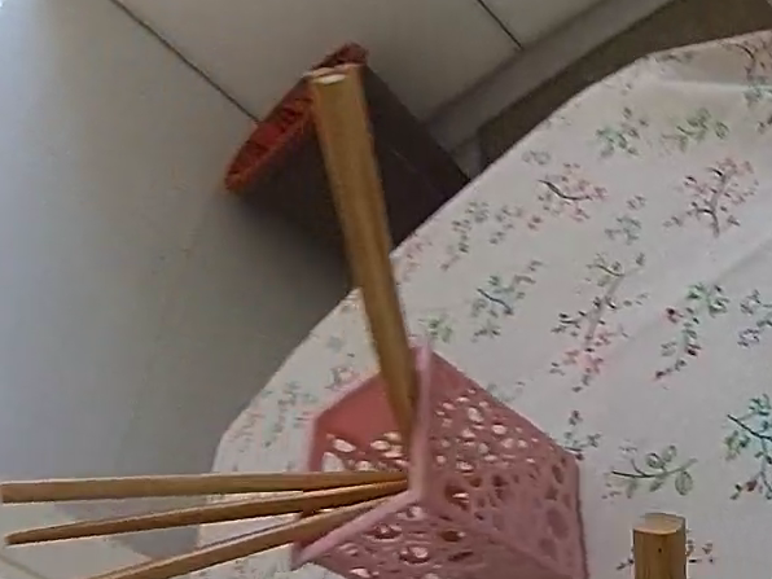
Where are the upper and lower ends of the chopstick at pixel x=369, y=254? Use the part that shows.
x=332, y=69 and x=416, y=439

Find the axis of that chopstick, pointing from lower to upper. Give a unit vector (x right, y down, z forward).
(-0.23, -0.91, -0.35)

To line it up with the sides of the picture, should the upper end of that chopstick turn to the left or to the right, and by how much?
turn it 13 degrees to the right

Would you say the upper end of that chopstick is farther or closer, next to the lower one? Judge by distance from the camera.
closer

